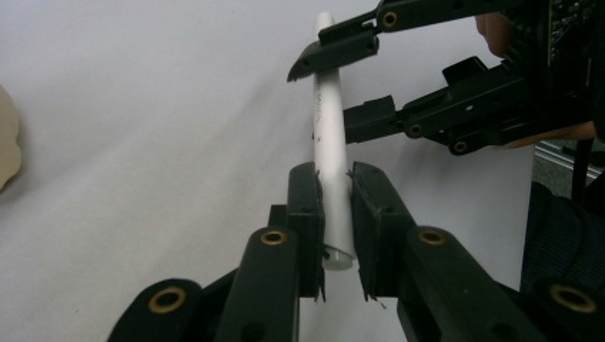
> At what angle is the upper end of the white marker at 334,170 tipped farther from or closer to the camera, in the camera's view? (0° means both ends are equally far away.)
farther from the camera by 37°
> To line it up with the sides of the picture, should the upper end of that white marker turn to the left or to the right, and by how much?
turn it to the right by 5°
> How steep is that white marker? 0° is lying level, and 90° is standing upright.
1°
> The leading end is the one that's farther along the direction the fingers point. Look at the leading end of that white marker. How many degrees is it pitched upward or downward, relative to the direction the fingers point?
upward by 39°
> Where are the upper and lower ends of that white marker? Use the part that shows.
325,70 and 342,270
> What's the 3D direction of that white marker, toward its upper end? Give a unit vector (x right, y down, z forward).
(-0.02, -0.83, 0.55)
